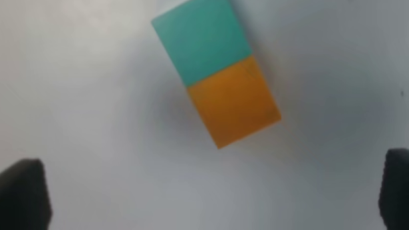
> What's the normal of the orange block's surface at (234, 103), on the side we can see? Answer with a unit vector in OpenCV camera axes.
x=0.12, y=0.39, z=-0.91
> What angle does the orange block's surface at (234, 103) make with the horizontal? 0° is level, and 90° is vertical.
5°
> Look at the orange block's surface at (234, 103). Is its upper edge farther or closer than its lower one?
closer
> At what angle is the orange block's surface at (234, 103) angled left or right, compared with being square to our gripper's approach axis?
right by 5°
